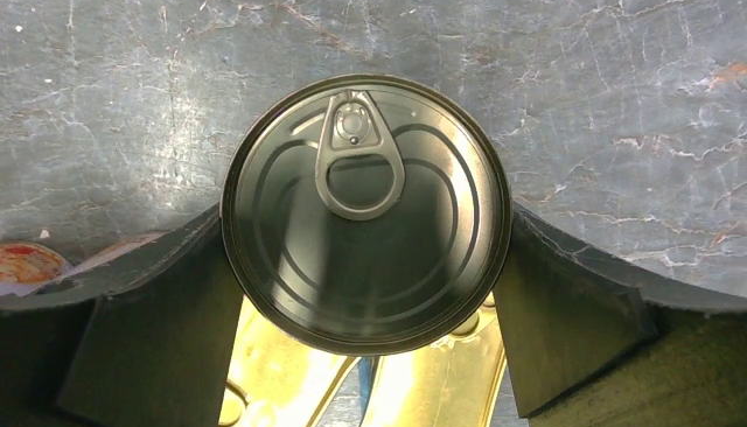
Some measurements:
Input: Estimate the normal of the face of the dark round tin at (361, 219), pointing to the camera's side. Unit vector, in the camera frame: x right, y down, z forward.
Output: x=0.02, y=0.12, z=-0.99
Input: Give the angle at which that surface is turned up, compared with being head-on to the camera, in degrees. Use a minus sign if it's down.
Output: -8
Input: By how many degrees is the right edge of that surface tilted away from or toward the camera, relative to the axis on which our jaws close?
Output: 1° away from the camera
